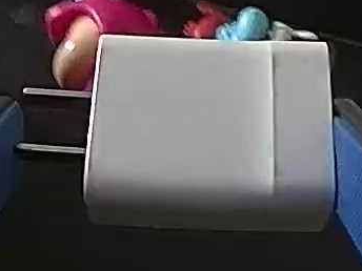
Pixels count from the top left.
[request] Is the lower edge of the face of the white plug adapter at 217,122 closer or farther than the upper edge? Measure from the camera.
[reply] Closer
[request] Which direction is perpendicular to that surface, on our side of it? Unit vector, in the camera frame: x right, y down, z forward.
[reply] (-0.02, -0.41, -0.91)
